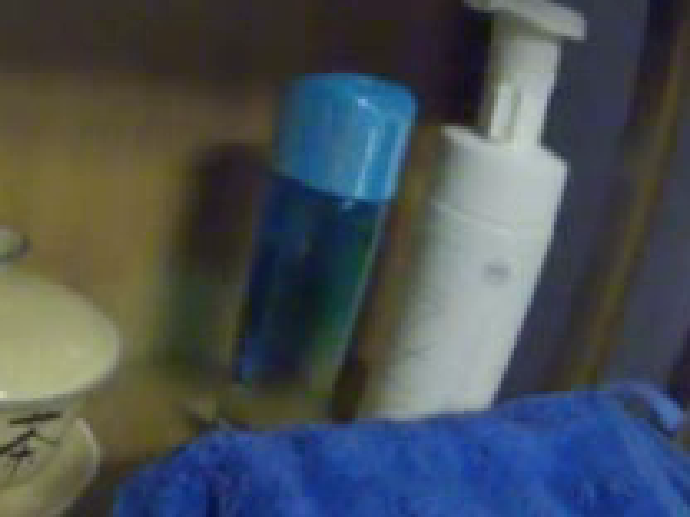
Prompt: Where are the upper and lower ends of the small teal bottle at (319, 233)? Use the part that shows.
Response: (354, 72) and (273, 393)

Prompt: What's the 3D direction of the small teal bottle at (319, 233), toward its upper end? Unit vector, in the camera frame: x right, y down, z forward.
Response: (0.25, -0.89, -0.38)

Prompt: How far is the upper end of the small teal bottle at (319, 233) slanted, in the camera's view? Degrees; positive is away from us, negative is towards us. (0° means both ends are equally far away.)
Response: -22

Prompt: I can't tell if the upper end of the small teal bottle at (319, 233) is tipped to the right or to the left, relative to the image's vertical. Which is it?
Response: to the right

